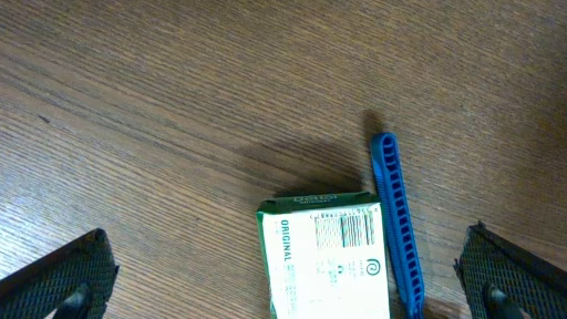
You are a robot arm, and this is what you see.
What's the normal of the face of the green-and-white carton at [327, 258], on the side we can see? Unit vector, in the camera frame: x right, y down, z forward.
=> (0.00, 0.10, -0.99)
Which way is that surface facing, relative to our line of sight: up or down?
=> Down.
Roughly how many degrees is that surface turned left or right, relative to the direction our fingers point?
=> 1 deg right.
